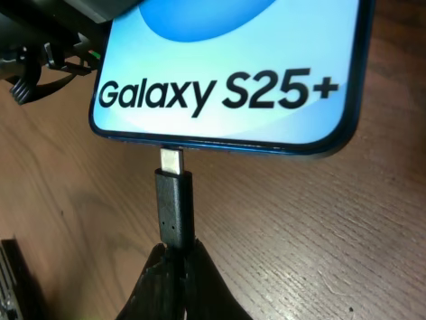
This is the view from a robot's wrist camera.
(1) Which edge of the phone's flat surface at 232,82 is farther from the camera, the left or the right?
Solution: Left
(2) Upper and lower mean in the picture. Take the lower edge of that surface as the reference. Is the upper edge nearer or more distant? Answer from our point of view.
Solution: More distant
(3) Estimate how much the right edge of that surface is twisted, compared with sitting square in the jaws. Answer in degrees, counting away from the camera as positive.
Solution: -39
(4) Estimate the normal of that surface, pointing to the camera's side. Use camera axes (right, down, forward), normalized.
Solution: [-0.51, -0.07, -0.86]
